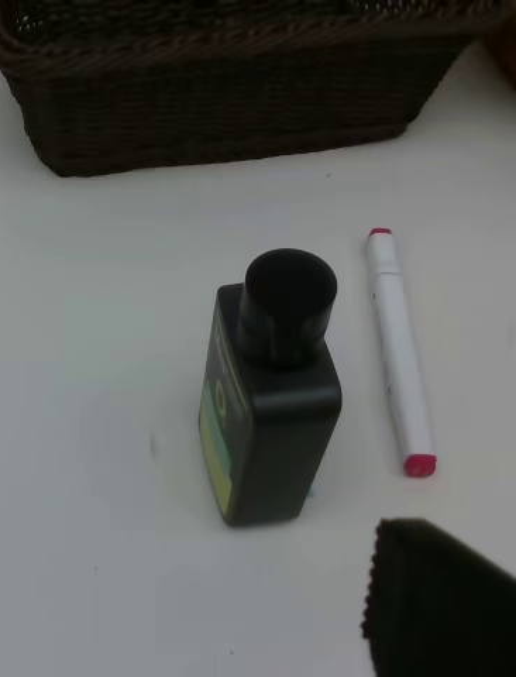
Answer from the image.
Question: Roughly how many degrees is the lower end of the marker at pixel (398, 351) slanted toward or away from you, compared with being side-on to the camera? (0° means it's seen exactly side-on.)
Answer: Toward by 36 degrees.

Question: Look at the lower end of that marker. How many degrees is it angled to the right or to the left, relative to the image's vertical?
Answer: Right by 10 degrees.

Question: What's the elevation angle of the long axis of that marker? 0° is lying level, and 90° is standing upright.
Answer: 1 degree.

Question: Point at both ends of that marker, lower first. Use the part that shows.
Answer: (421, 476) and (377, 228)

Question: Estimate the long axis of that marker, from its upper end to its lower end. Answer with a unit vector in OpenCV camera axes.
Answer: x=0.04, y=0.79, z=-0.61

